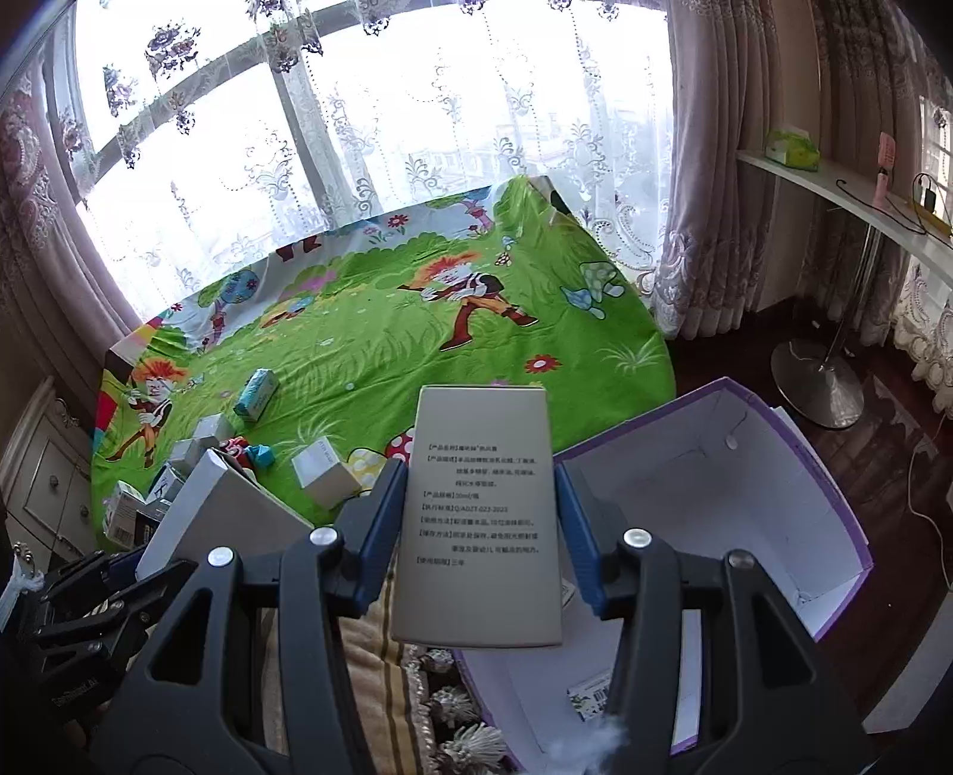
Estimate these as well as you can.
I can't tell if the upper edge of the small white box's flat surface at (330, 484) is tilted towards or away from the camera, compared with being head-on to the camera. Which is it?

Towards

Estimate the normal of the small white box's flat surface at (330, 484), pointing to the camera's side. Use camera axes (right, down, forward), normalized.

(0.58, 0.43, -0.69)

